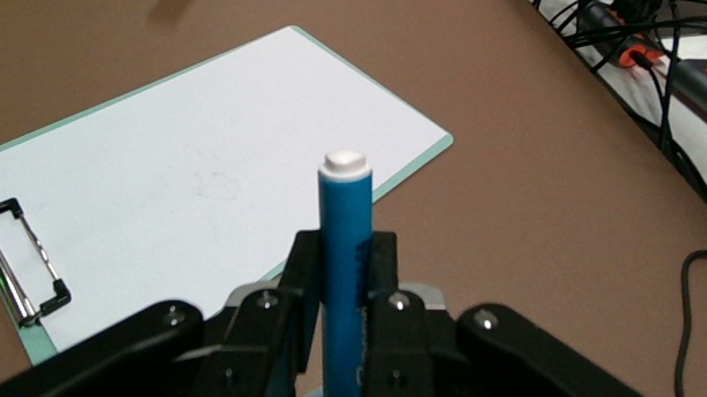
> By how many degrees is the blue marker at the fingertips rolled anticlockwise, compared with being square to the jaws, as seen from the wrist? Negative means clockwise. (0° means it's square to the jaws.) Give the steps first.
Ends: lower <340, 396>; upper <349, 151>
Axis, upper to lower (right, down, forward): x=-0.03, y=0.93, z=0.36
Fingers: x=0.04, y=-0.34, z=0.94
Result: -3
